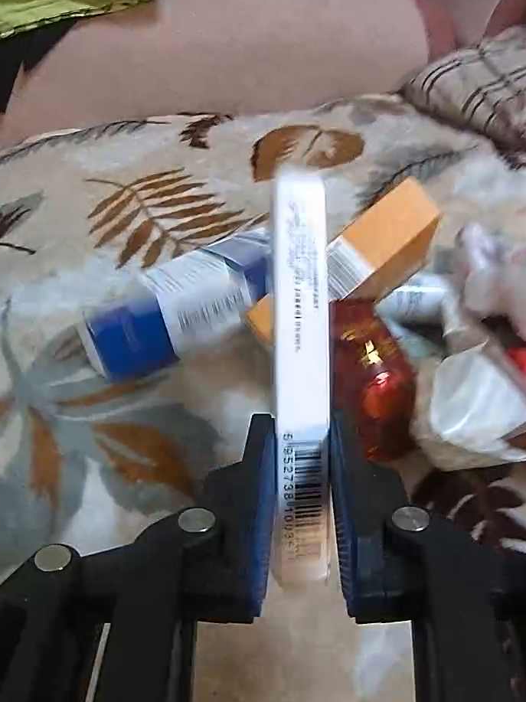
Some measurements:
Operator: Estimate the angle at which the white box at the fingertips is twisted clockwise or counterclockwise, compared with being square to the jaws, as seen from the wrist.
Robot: 2 degrees counterclockwise
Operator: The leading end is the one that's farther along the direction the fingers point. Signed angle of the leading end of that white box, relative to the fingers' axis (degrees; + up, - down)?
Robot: 70
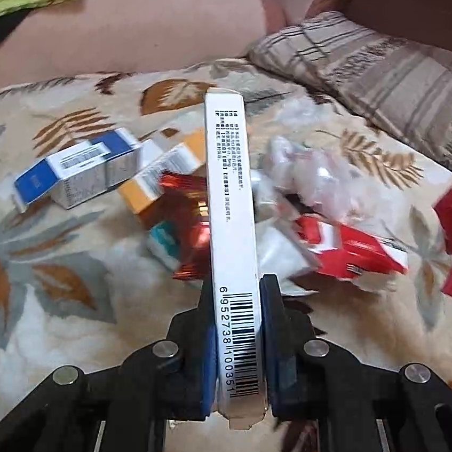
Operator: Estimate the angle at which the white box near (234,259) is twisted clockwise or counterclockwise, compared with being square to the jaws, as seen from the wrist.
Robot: 5 degrees counterclockwise
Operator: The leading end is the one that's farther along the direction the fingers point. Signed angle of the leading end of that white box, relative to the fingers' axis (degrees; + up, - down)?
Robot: 63
